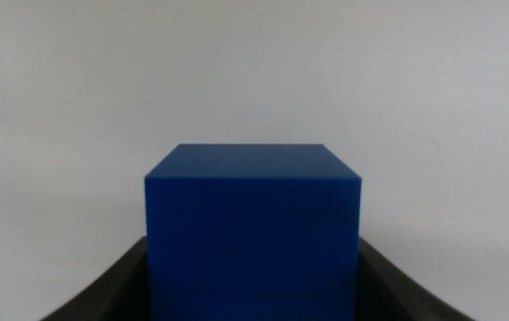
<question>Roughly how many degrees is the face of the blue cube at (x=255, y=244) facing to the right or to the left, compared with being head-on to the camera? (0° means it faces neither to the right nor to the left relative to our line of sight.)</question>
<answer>To the right by 5 deg.</answer>
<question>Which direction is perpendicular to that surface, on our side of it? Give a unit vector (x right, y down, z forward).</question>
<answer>[0.08, 0.07, -0.99]</answer>
